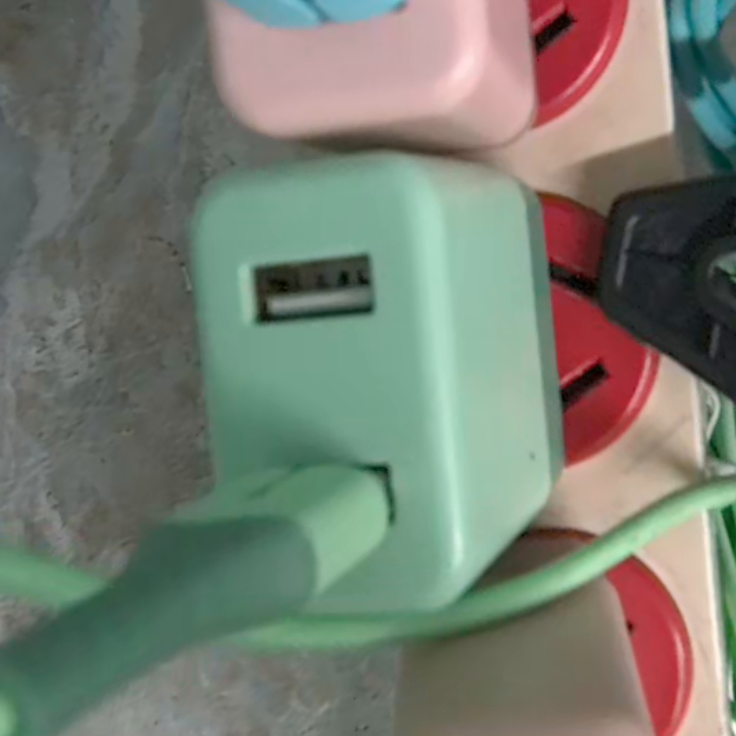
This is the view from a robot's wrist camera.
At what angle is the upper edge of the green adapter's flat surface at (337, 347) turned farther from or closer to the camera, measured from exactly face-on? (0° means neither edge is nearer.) Closer by 5°
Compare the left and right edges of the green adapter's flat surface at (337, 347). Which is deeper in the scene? Left
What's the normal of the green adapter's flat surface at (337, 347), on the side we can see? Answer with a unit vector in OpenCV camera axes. (-0.29, 0.10, -0.95)
